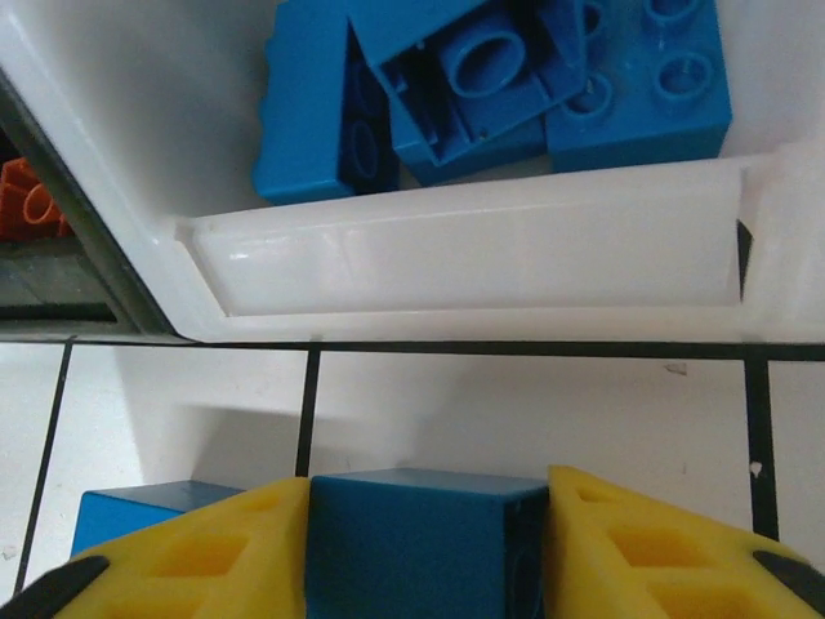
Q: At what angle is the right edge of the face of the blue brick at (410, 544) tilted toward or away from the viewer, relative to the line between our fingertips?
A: toward the viewer by 25°
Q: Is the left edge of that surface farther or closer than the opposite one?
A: farther
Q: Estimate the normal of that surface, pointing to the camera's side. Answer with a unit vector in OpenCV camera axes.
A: (-0.44, -0.11, -0.89)
